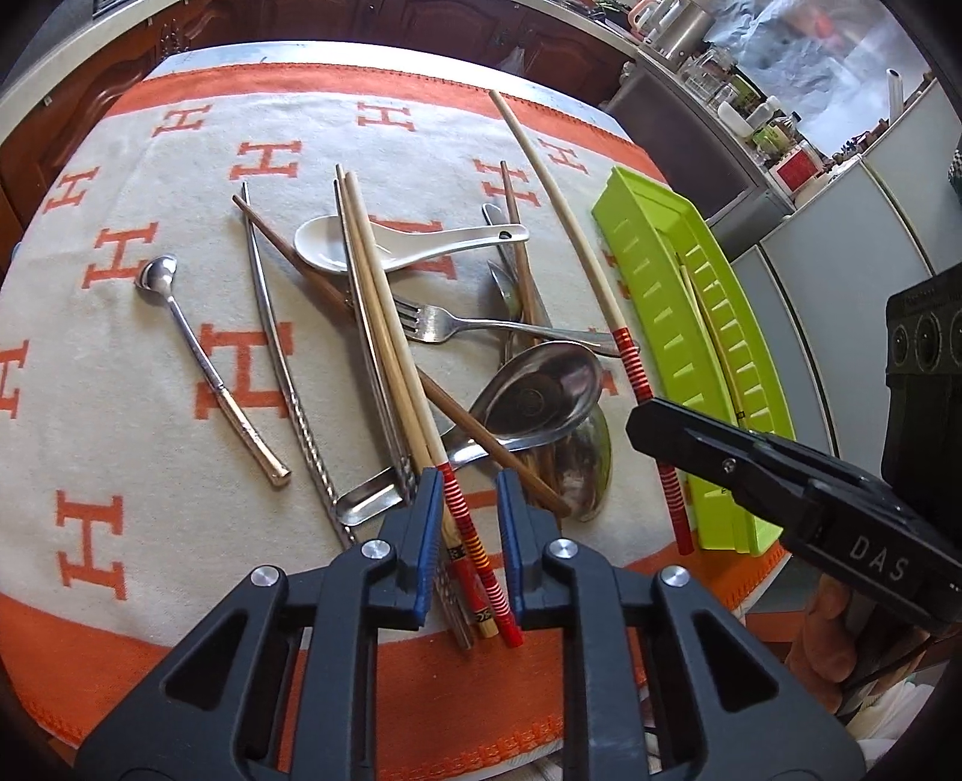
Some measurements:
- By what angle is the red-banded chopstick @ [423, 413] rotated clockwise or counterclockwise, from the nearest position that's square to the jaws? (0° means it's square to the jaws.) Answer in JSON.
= {"direction": "counterclockwise", "degrees": 23}
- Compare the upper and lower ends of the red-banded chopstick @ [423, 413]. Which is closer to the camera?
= the lower end
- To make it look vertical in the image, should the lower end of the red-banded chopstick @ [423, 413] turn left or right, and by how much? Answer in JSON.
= {"turn": "left", "degrees": 20}
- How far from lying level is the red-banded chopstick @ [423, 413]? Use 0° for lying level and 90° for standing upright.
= 5 degrees
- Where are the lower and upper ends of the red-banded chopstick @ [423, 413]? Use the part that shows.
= [517, 646] and [347, 173]
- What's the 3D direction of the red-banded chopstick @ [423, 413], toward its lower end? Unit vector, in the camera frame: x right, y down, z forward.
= x=0.35, y=0.93, z=-0.11
